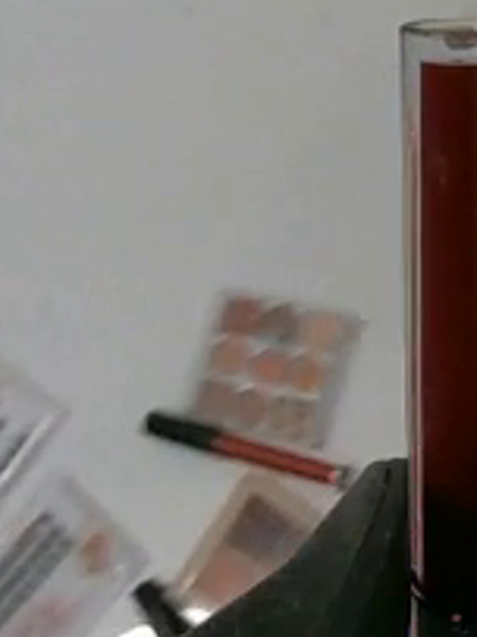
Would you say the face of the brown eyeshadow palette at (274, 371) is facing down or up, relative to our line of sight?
Up
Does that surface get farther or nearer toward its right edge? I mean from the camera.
Nearer
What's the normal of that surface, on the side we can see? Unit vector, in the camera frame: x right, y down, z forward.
[-0.41, -0.35, -0.85]
